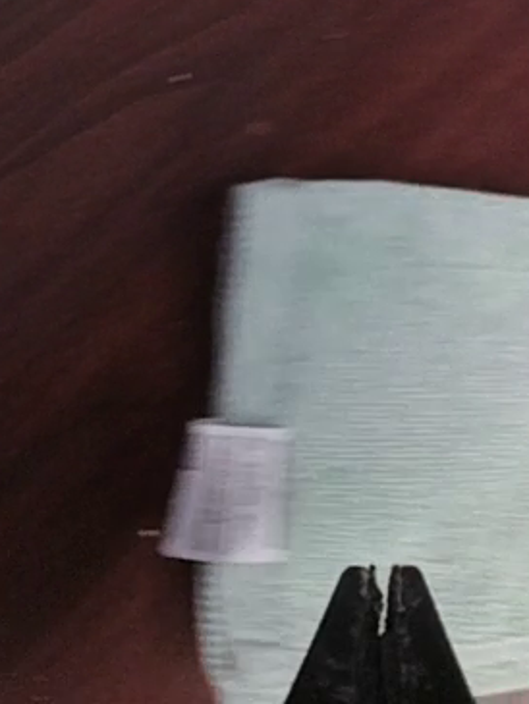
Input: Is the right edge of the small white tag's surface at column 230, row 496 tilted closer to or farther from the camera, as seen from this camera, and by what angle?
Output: Closer to the camera by 3 degrees.
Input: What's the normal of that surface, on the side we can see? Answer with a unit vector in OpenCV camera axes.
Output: x=0.01, y=-0.12, z=-0.99
